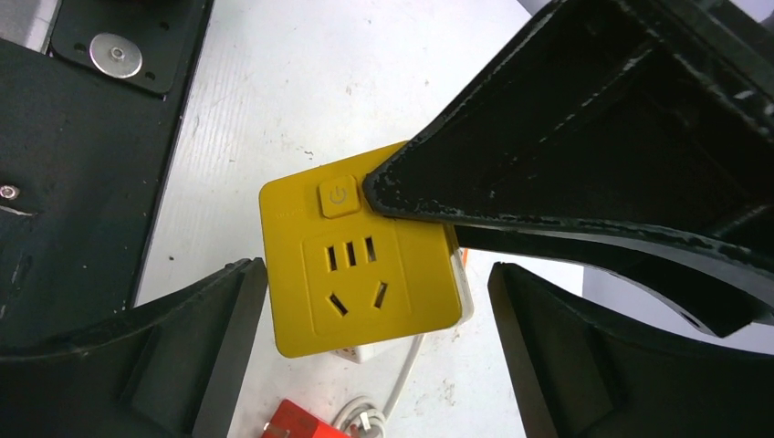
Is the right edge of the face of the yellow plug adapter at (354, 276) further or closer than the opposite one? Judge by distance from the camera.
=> closer
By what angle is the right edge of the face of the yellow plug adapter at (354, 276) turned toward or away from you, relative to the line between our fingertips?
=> 12 deg toward me
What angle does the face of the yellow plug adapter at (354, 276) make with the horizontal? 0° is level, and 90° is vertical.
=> 53 deg
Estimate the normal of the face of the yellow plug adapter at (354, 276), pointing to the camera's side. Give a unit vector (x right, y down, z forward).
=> x=-0.20, y=-0.16, z=-0.97
